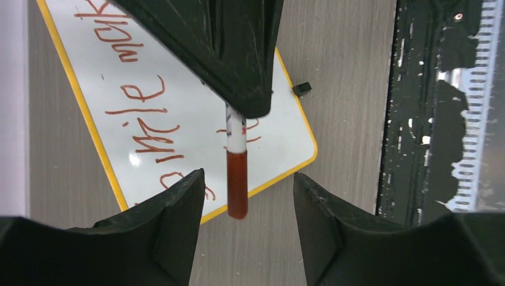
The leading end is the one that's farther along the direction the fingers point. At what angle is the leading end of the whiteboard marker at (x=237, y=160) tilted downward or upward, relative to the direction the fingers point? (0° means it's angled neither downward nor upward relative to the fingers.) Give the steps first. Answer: Ends: upper (x=236, y=103); lower (x=238, y=219)
Axis, lower to upper (right, down, forward): (0.01, -0.92, -0.40)
Fingers: (0.00, -0.76, 0.65)
Result: up by 64 deg
